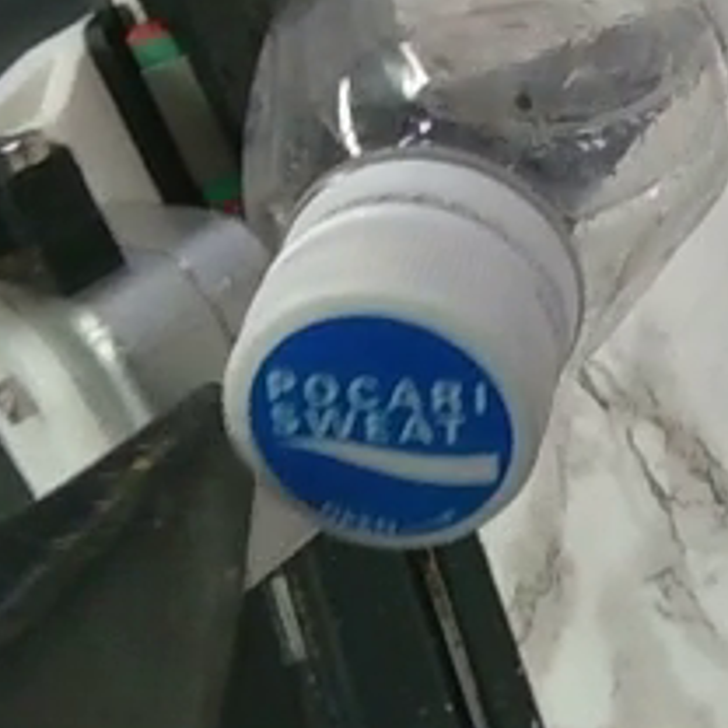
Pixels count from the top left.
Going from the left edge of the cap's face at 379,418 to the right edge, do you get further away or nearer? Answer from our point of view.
Nearer.

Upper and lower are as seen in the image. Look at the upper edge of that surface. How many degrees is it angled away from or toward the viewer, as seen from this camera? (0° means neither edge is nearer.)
Toward the viewer by 34 deg.

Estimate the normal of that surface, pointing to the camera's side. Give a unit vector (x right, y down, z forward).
x=-0.19, y=0.51, z=-0.84

